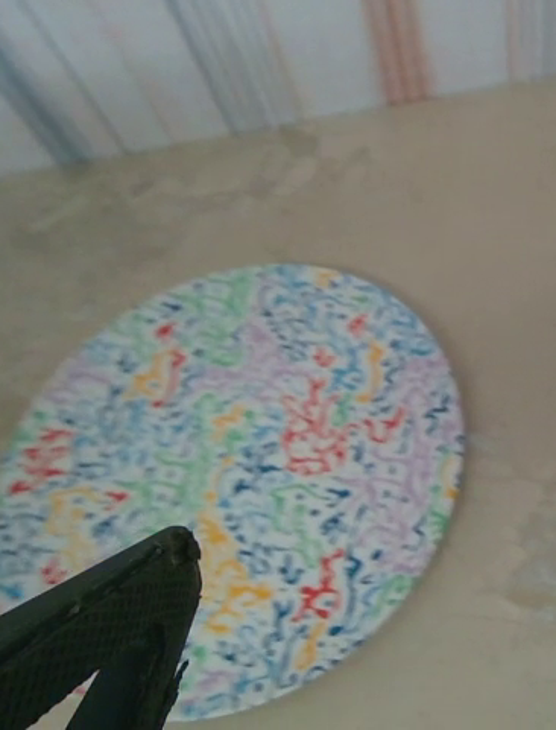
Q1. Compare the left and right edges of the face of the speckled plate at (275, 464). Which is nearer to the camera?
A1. The right edge.

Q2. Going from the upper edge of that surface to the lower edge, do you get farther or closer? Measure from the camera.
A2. Closer.

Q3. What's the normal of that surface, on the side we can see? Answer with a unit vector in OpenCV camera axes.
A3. x=-0.34, y=-0.51, z=-0.79

